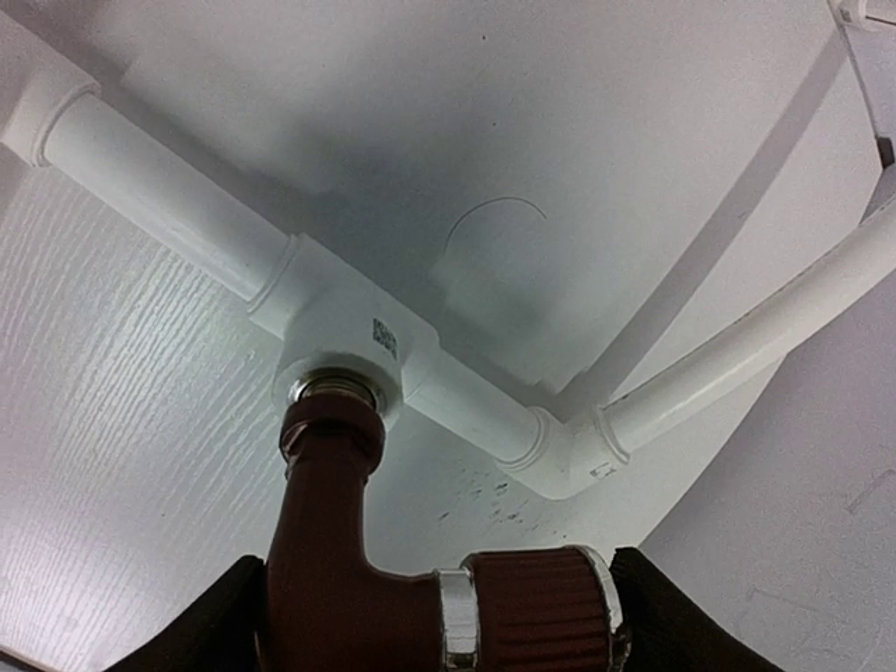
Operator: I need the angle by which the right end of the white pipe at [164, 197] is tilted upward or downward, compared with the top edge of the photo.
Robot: 36 degrees downward
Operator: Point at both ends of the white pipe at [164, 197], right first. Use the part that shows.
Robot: [272, 273] and [58, 119]
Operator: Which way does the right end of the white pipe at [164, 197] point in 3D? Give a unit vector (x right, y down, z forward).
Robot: [0.72, 0.53, 0.45]
